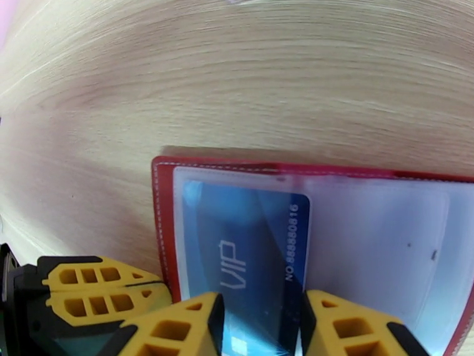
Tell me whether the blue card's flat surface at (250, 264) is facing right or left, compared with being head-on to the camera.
left

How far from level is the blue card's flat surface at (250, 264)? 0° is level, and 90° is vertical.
9°

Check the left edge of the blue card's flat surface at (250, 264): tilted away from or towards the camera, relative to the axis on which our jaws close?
away from the camera

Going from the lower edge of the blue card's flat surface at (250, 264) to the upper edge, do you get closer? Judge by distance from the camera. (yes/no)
yes

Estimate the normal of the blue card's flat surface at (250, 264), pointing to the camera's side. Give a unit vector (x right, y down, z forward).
[-0.52, 0.08, -0.85]

